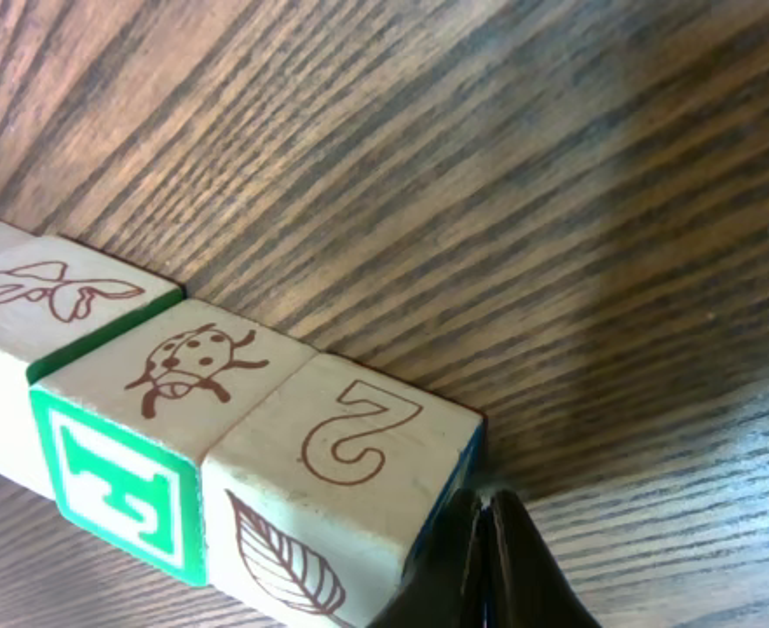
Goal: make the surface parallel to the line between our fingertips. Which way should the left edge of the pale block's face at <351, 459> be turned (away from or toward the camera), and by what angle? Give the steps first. Normal (right, down, forward): x=0.06, y=-0.82, z=-0.57
Line between the fingertips: x=0.98, y=0.01, z=-0.18
Result: turn it away from the camera by 9 deg
